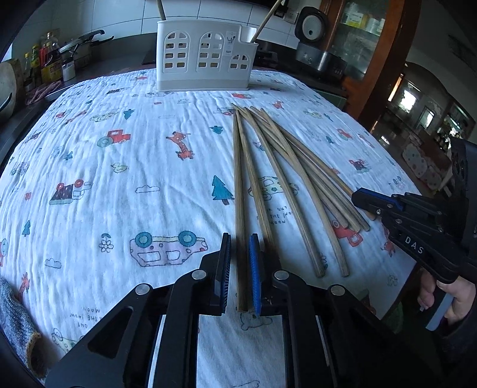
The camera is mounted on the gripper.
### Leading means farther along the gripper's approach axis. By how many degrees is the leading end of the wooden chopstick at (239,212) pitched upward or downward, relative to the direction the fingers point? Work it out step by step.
Ends: upper (236,111); lower (243,311)
Axis, lower to upper (right, down, forward): [-0.03, -0.78, 0.62]
Fingers: [0.00, -0.27, 0.96]
Result: 36 degrees up

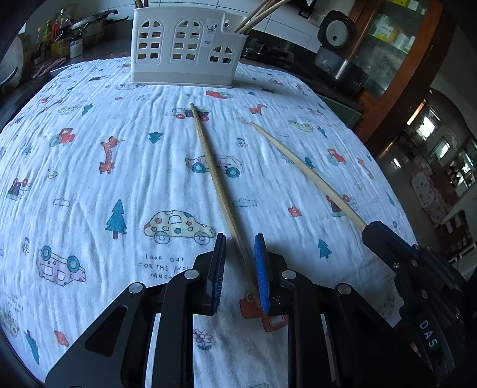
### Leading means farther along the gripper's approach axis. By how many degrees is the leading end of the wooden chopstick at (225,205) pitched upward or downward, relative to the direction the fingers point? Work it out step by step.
Ends: upper (191,103); lower (263,305)
Axis, lower to upper (right, down, forward): [-0.33, -0.82, 0.47]
Fingers: [0.00, -0.27, 0.96]
Result: 44 degrees up

